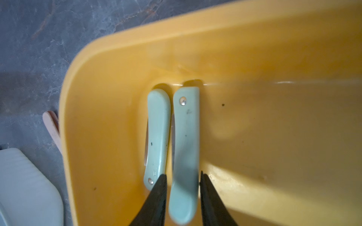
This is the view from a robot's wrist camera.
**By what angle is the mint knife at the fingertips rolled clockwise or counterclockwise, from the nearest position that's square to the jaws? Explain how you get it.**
Ends: upper (x=188, y=86); lower (x=183, y=225)
Axis, lower to upper (right, down, forward): (0.04, -1.00, 0.07)
Fingers: (0.01, -0.46, 0.89)
Result: 2 degrees clockwise

